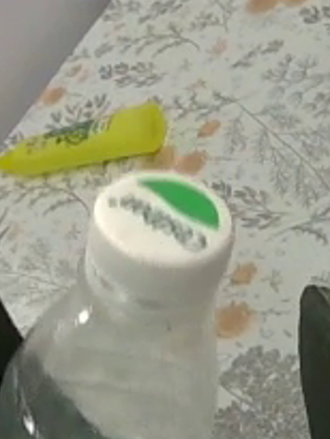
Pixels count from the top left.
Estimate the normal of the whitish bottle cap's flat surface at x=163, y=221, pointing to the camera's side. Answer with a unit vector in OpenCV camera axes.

(0.11, -0.62, -0.77)

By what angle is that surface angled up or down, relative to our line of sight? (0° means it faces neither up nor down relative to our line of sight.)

39° up

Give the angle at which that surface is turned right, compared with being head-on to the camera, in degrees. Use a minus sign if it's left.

8

